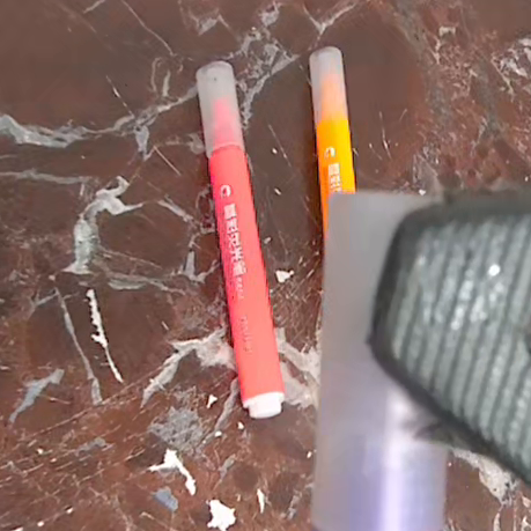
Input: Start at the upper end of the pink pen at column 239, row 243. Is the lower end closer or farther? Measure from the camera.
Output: Closer
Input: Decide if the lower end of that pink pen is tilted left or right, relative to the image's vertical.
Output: Right
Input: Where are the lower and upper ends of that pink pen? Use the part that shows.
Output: column 265, row 417 and column 211, row 62
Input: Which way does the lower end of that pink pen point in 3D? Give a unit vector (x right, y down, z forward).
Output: x=0.16, y=0.93, z=-0.33
